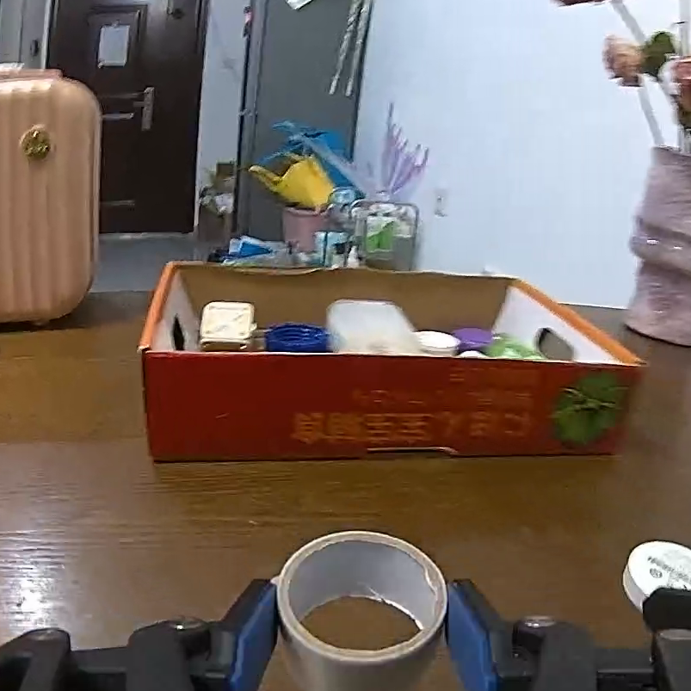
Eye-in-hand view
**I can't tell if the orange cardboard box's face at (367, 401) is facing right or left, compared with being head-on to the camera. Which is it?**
right

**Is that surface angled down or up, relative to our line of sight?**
down

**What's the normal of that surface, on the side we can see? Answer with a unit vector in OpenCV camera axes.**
x=0.17, y=0.39, z=-0.91

